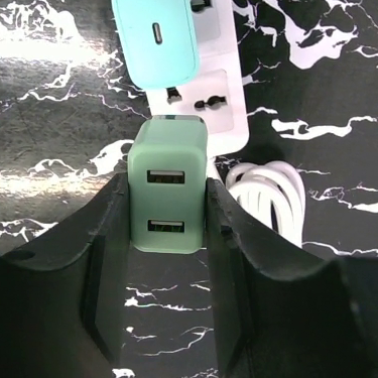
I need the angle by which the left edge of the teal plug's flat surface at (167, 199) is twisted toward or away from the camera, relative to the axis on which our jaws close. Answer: Away by 7°
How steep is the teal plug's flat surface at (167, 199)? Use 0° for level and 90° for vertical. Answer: 16°
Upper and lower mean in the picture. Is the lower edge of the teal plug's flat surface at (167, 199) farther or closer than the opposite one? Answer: Farther
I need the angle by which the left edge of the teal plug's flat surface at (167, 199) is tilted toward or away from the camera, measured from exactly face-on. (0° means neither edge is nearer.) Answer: Away by 9°
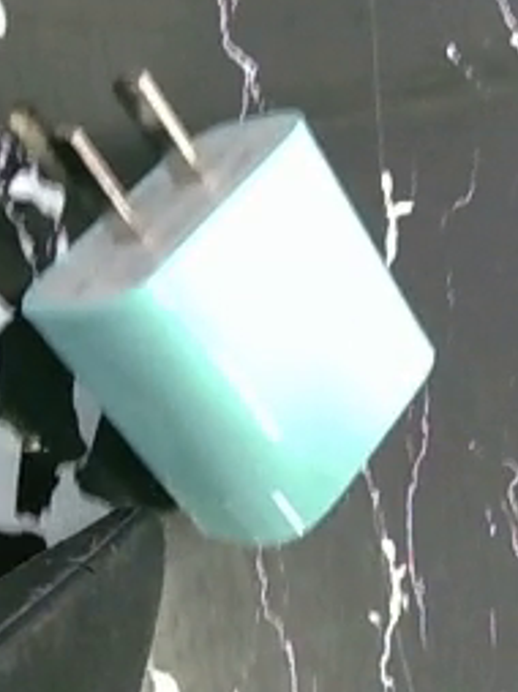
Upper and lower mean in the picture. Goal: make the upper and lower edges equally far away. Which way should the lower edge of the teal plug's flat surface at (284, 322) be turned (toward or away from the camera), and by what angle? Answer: Turn it toward the camera by 1°
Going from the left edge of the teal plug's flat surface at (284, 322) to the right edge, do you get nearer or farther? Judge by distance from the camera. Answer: Farther
